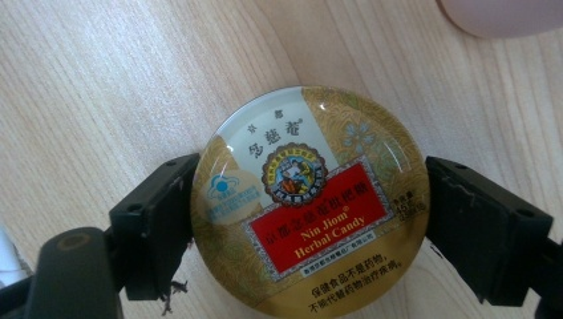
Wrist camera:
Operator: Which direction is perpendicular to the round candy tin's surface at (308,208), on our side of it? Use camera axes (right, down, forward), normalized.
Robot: [0.04, 0.12, -0.99]
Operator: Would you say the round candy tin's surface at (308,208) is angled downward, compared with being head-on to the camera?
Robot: Yes.
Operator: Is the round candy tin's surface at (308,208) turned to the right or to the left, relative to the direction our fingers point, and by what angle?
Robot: Right by 2 degrees.
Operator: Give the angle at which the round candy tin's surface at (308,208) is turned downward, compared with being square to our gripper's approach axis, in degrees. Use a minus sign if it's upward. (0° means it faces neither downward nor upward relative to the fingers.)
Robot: -11
